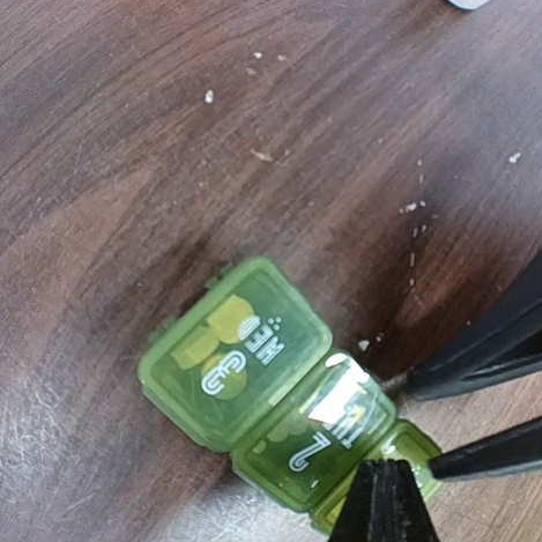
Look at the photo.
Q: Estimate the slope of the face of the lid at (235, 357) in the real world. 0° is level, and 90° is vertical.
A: 1°
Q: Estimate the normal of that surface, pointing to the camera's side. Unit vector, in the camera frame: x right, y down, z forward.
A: (0.23, -0.03, -0.97)
